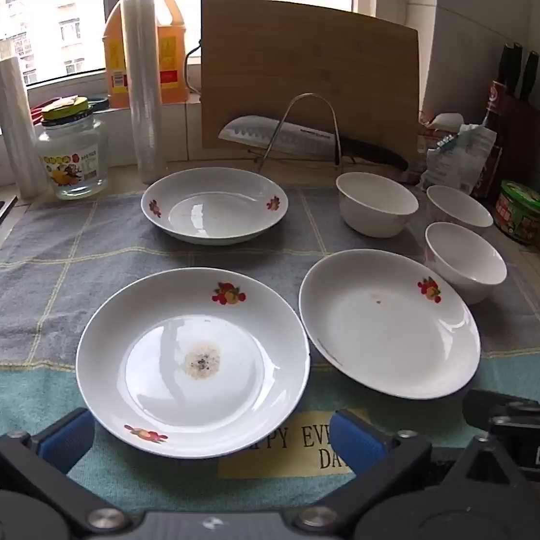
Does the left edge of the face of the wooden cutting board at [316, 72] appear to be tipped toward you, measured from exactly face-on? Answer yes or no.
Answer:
Yes.
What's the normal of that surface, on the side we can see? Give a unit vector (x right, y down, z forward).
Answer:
[0.16, 0.35, -0.92]
